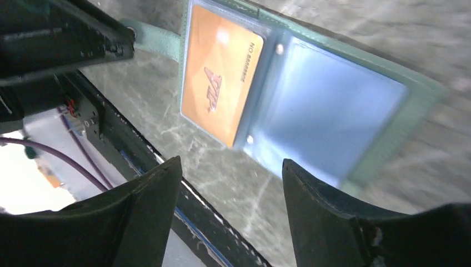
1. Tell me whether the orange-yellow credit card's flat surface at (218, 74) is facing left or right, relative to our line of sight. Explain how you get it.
Normal (right, down, forward): [-0.59, 0.40, -0.70]
Result: Left
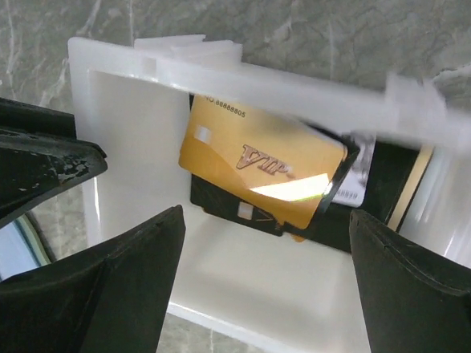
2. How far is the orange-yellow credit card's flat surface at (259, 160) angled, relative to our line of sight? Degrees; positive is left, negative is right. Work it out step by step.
Normal (right, down, forward): [-0.27, 0.48, -0.84]
Result: 14
